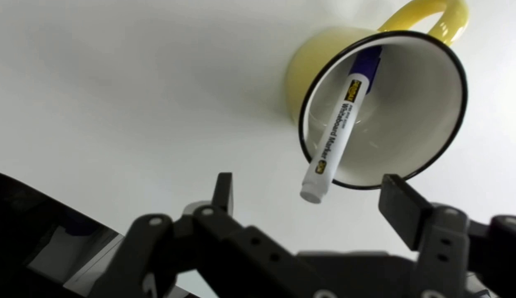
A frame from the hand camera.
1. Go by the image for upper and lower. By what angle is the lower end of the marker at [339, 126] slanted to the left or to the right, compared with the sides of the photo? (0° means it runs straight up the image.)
To the left by 23 degrees
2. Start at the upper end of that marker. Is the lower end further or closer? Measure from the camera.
Closer
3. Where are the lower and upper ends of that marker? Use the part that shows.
[308, 201] and [374, 44]
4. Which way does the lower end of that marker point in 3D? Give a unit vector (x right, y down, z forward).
(-0.43, 0.79, -0.43)
